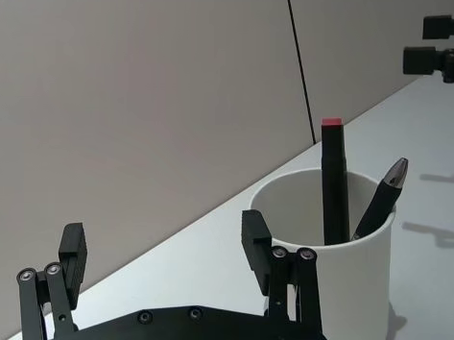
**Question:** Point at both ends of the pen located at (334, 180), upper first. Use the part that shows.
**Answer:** (332, 118) and (336, 245)

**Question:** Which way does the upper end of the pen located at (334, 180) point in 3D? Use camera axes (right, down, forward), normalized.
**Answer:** [0.00, -1.00, -0.09]

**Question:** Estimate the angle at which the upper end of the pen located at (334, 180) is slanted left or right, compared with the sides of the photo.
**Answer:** 2 degrees left

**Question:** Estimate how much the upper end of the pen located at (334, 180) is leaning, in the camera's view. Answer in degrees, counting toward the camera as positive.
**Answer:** 6

